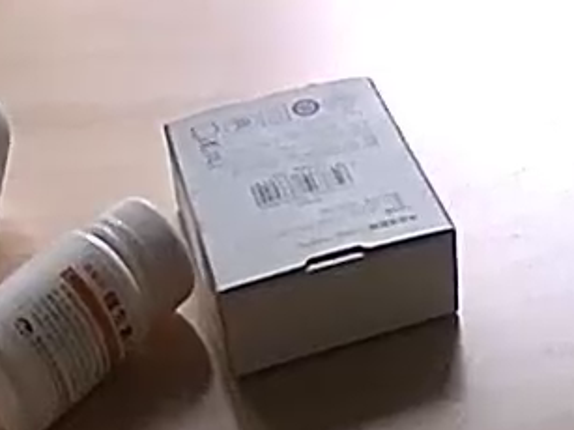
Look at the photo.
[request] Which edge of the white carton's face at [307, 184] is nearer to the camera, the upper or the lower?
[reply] the lower edge
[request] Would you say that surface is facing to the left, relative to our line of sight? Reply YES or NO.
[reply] YES
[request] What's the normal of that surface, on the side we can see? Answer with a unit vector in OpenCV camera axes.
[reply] (-0.12, -0.80, -0.59)
